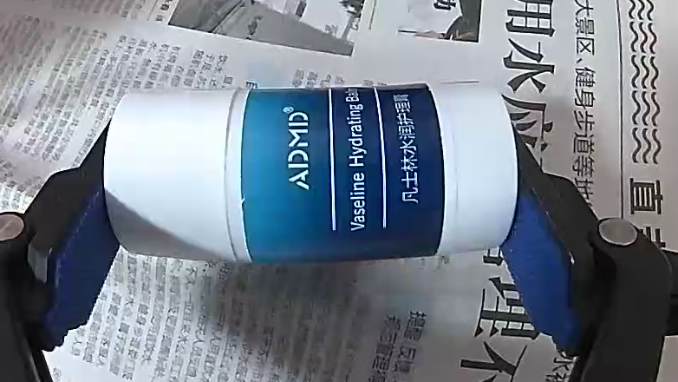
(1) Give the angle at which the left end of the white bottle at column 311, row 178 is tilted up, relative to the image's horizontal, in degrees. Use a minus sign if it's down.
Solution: -2
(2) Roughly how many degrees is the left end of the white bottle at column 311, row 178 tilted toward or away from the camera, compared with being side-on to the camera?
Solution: 4° away from the camera
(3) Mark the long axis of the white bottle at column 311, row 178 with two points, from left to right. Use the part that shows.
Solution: column 104, row 176 and column 518, row 160
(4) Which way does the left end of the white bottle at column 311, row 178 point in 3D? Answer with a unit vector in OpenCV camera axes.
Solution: x=-1.00, y=0.05, z=0.01
